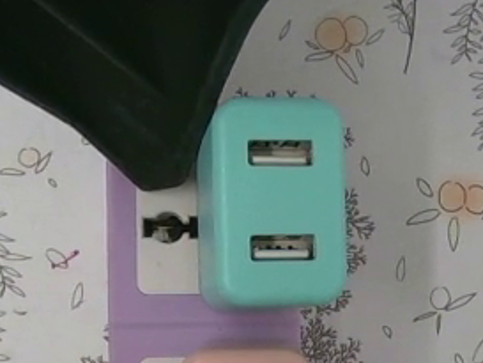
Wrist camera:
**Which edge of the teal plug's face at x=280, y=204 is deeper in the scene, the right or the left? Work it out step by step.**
Normal (right, down, forward): x=0.12, y=-0.18, z=-0.98
Result: The right edge.

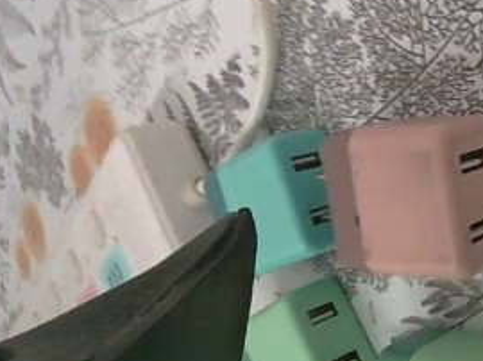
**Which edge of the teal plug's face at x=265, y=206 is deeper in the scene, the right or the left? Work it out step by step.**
Normal (right, down, forward): x=-0.79, y=0.21, z=-0.58
Result: The left edge.

